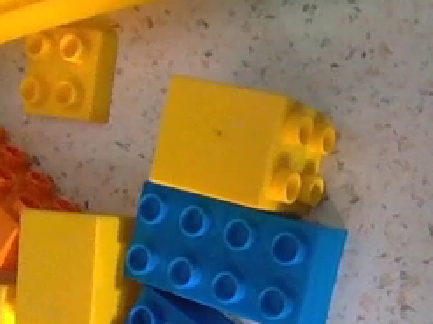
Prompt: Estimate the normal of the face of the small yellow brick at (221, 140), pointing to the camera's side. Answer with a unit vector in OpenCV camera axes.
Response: (-0.52, -0.11, -0.84)

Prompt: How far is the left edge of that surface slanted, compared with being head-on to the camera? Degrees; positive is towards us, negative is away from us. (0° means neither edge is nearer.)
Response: -32

